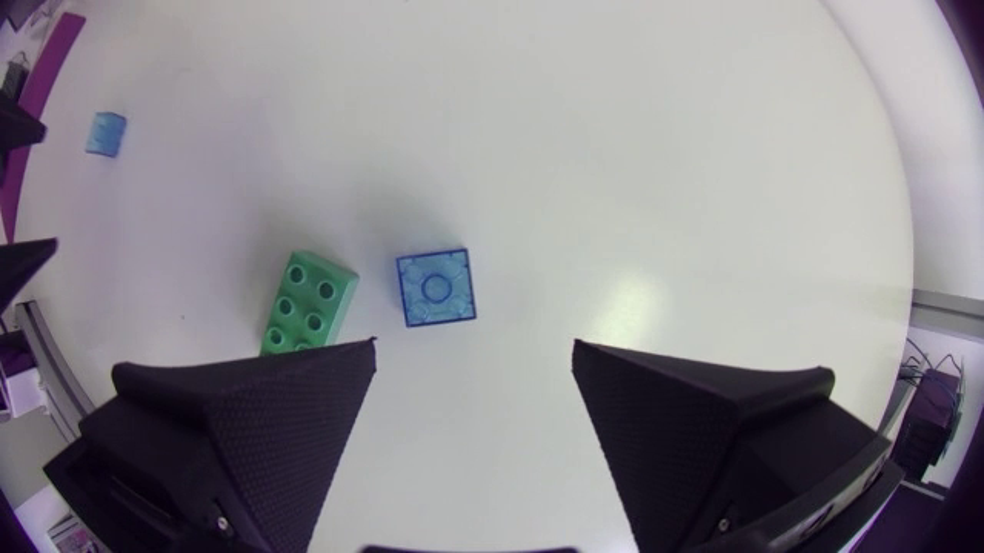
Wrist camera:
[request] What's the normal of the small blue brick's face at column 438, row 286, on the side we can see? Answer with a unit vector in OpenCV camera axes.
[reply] (0.13, 0.07, -0.99)
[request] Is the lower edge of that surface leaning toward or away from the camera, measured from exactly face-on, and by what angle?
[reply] 6° away
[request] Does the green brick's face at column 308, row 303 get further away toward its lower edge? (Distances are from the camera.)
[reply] yes
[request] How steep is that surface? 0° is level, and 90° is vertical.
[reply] 2°
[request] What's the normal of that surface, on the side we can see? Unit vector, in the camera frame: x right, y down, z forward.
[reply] (0.15, 0.10, -0.98)
